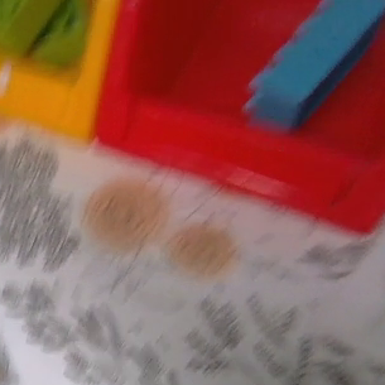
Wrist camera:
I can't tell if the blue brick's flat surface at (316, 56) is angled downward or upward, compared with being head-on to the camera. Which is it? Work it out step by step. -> Normal (right, down, forward): x=0.01, y=-0.48, z=-0.88
Result: Up.
